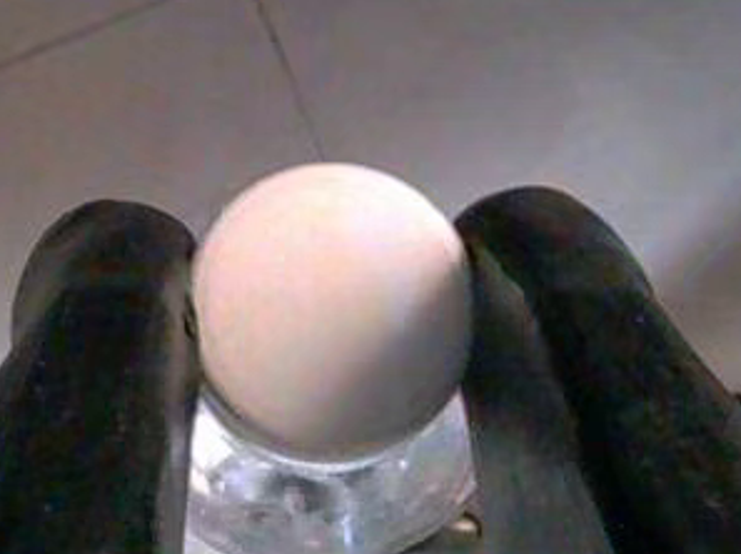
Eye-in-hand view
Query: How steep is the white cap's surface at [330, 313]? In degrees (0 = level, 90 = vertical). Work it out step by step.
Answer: Normal (right, down, forward): x=0.11, y=-0.24, z=-0.96
Up: x=0.09, y=-0.01, z=-1.00
Result: 14 degrees
